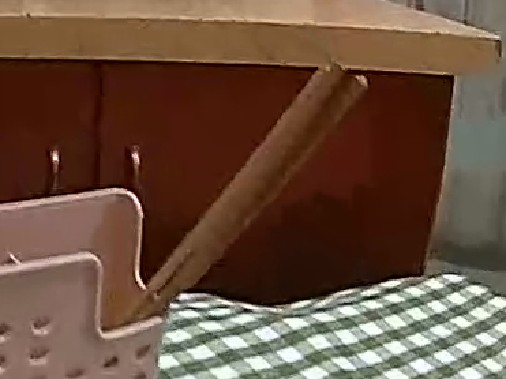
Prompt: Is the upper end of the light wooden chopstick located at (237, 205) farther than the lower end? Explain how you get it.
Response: Ends: upper (351, 66); lower (113, 338)
Axis, lower to upper (right, down, forward): x=0.65, y=-0.70, z=-0.29
Result: No.

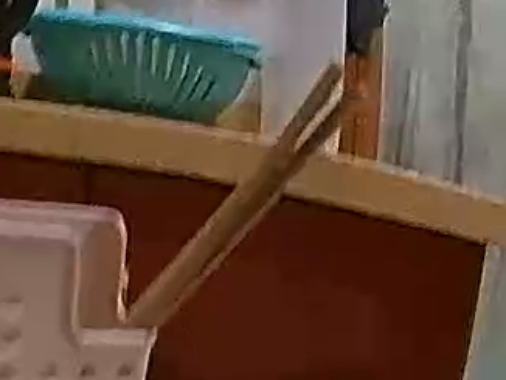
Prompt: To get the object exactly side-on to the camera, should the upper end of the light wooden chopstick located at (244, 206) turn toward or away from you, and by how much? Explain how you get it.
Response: Ends: upper (349, 79); lower (133, 331)
Axis, lower to upper (right, down, forward): x=0.67, y=-0.74, z=-0.06
Result: Turn it away from me by 5°.

